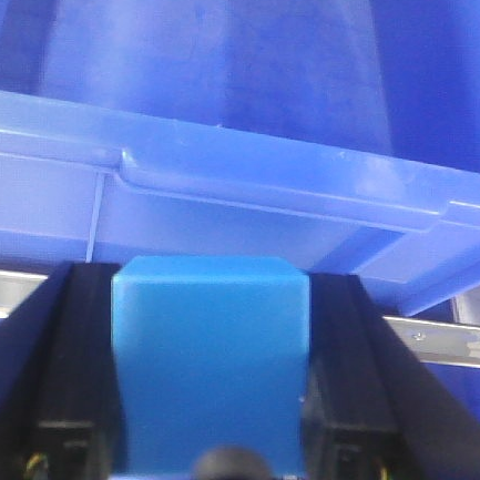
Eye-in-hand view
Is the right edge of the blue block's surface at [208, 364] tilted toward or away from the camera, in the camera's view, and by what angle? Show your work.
Normal (right, down, forward): [0.16, 0.13, -0.98]
Result: 6° away
